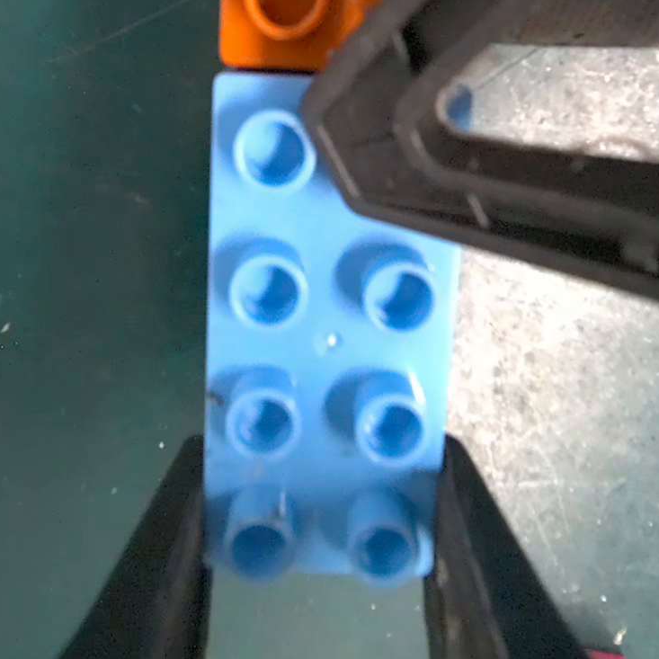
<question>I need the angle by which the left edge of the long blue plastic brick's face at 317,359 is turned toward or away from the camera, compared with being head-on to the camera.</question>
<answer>toward by 2°</answer>
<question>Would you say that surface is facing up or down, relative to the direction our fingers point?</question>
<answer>up</answer>
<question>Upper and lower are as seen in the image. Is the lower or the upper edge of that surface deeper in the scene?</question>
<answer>lower</answer>
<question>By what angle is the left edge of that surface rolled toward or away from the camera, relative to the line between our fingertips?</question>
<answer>toward by 2°</answer>
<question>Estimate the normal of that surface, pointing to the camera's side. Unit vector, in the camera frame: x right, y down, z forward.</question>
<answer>(0.05, 0.34, -0.94)</answer>
